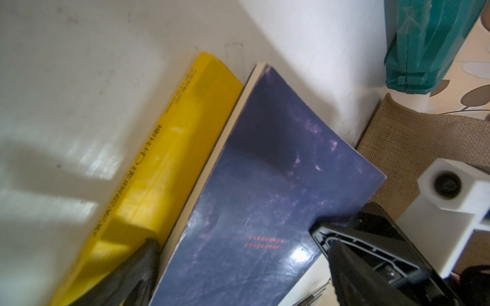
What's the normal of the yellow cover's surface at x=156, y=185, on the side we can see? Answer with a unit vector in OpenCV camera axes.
x=0.52, y=0.38, z=-0.77
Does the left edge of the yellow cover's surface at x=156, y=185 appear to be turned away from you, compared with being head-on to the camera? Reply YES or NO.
NO
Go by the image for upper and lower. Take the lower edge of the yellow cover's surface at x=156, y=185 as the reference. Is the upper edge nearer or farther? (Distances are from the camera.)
nearer
